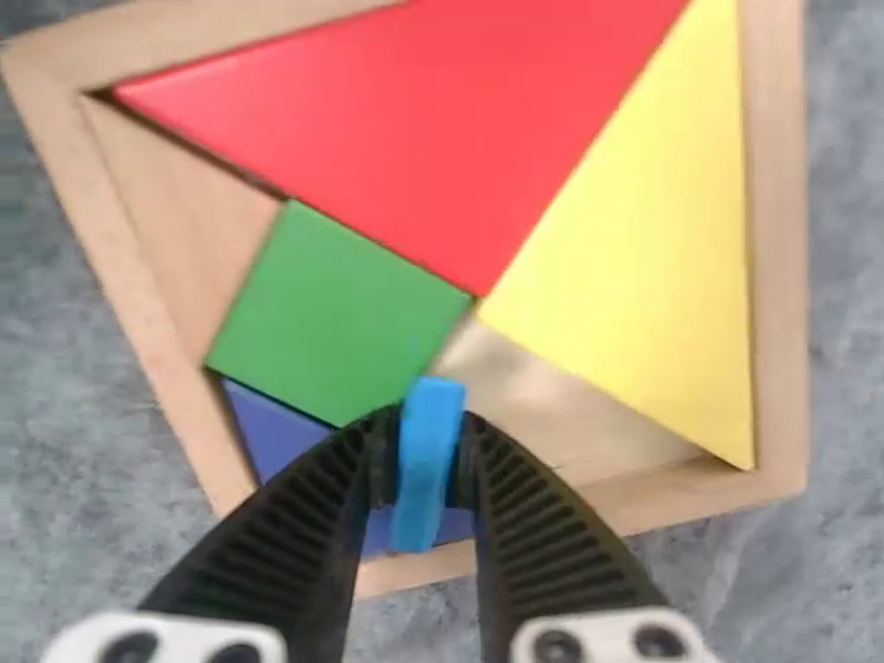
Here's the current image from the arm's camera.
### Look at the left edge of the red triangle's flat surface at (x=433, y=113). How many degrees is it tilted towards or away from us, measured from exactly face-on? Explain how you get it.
Normal (right, down, forward): (0.10, 0.35, -0.93)
Result: 5 degrees towards

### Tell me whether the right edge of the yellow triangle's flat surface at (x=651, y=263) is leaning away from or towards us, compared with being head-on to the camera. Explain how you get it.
Normal (right, down, forward): (0.11, 0.35, -0.93)
Result: Away

